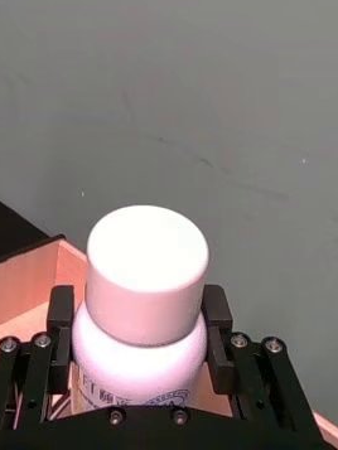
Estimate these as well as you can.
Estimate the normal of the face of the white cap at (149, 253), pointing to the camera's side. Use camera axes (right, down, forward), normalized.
[0.07, -0.76, -0.64]
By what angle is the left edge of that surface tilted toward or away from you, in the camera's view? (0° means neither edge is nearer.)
Toward me by 4°
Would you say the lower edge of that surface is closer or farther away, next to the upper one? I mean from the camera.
Closer
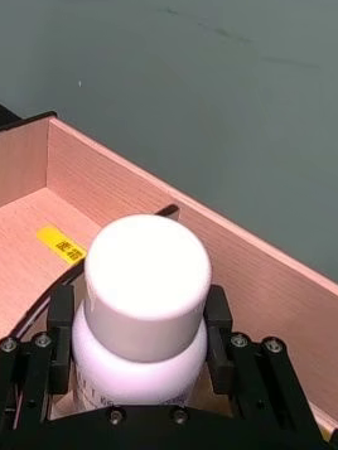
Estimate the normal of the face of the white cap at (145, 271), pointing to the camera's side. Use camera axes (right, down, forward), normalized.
[0.08, -0.67, -0.74]
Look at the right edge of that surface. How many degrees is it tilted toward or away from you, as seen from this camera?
Away from me by 3°
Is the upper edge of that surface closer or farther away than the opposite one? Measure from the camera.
Farther away
